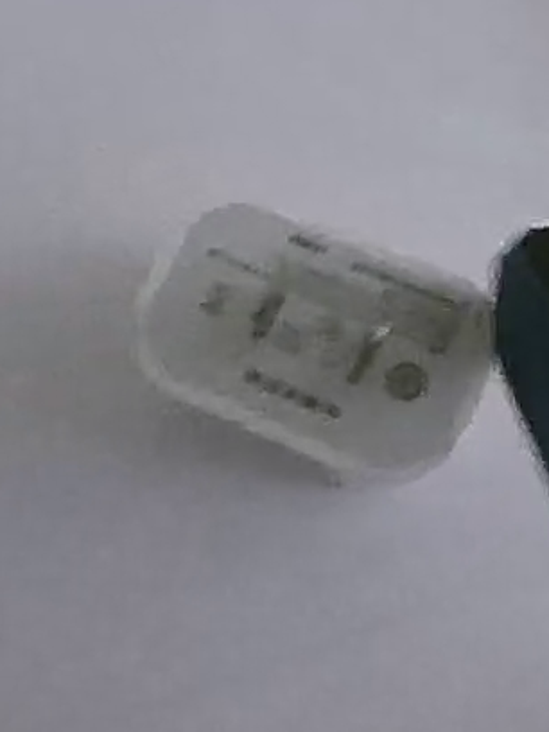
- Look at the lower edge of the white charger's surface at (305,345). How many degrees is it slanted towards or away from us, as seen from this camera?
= 8 degrees towards us
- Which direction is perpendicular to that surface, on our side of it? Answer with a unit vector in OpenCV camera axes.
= (0.01, -0.11, -0.99)
